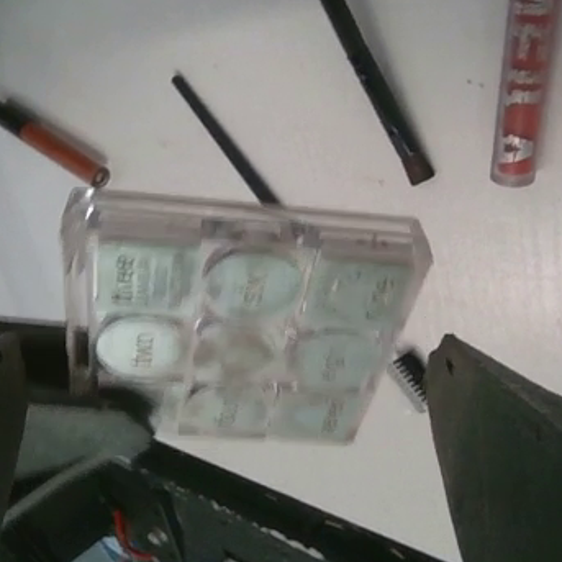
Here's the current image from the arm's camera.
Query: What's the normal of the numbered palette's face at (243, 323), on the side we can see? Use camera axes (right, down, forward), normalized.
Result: [0.10, 0.59, -0.80]
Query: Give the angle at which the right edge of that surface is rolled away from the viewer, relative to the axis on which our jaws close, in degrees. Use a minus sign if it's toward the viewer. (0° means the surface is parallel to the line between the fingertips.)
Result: 2
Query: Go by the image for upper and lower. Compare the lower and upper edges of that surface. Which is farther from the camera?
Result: Lower
